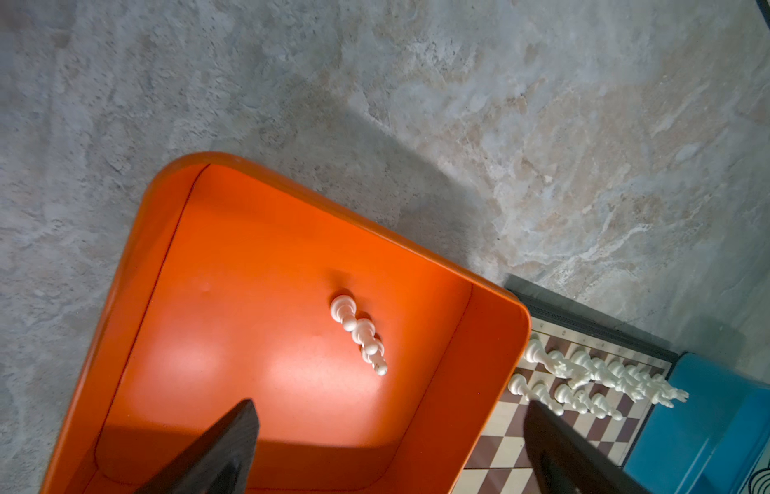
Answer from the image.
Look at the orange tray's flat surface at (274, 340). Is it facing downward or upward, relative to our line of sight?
Down
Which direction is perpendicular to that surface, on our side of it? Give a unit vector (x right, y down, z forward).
[0.33, 0.24, -0.91]
